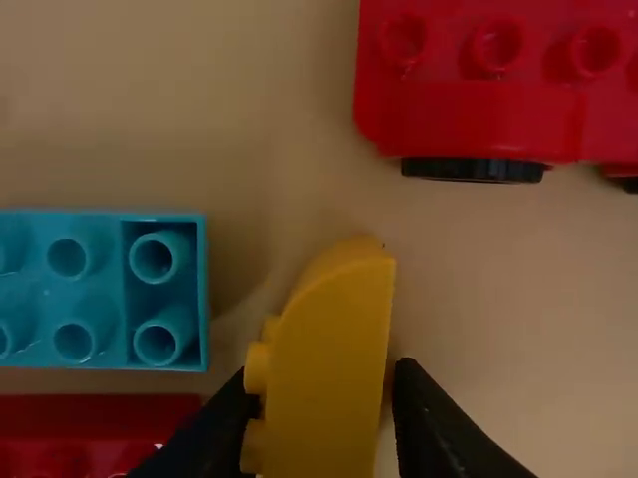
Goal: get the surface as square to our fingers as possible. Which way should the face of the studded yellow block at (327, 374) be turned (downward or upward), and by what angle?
Turn it 20° down
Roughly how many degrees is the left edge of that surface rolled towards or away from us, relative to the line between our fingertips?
1° towards
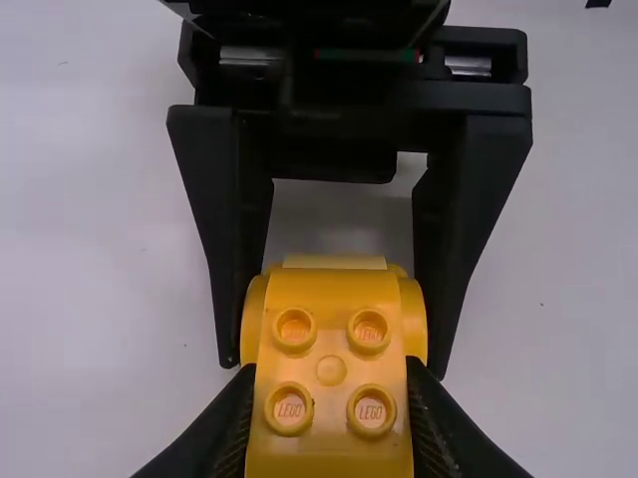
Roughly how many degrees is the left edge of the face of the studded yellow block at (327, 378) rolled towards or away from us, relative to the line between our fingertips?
0°
